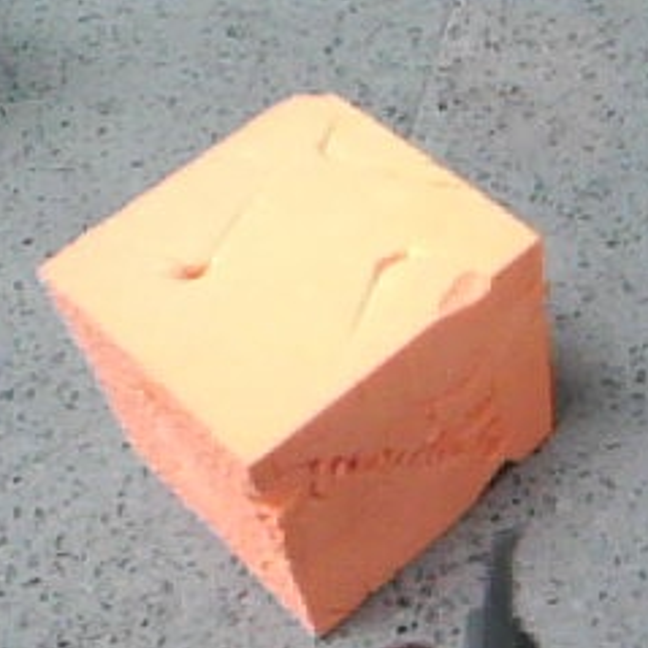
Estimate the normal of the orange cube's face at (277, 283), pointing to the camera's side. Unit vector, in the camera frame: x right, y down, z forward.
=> [-0.16, -0.63, -0.76]
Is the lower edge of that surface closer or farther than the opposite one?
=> closer
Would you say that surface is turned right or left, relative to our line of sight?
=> left
